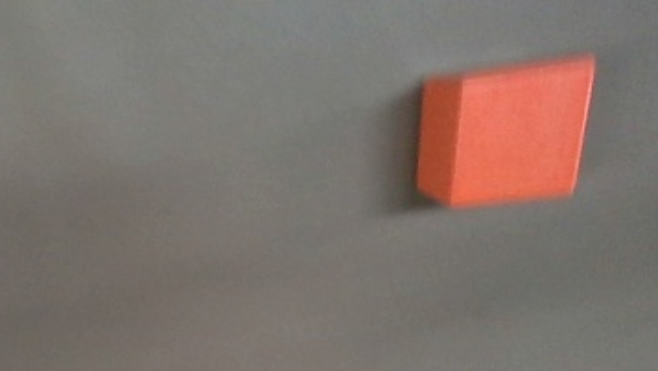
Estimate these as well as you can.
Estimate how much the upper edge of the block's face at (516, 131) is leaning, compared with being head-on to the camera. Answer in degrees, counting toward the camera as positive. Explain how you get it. Normal (right, down, forward): [0.19, 0.14, -0.97]
Result: 6
